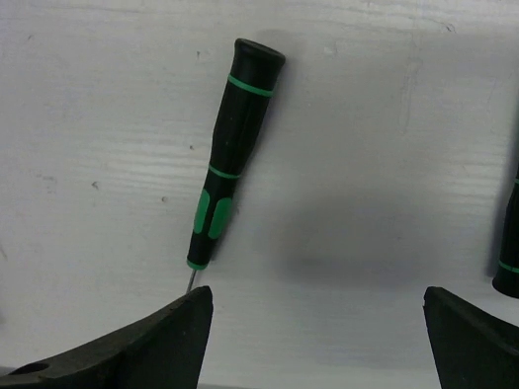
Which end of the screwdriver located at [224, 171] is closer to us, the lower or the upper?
the upper end
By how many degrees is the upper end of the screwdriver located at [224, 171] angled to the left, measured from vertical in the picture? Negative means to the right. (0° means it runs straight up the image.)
-17
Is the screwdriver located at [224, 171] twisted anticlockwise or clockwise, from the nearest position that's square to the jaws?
clockwise
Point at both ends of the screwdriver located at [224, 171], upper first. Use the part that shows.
[262, 45] and [188, 291]
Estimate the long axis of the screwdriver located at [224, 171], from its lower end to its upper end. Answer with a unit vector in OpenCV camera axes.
(0.31, -0.85, -0.43)
